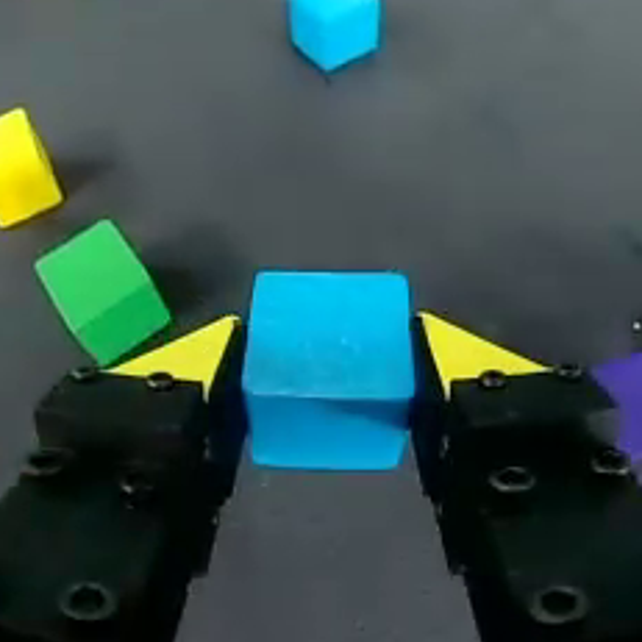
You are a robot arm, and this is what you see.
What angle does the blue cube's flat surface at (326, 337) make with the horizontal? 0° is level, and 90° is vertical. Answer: 16°
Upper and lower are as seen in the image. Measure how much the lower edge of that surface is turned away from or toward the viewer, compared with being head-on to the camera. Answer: toward by 39°
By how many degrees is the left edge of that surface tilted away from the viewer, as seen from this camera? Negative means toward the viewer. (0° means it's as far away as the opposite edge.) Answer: 0
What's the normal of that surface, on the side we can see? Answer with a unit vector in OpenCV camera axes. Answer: x=0.00, y=-0.65, z=-0.76
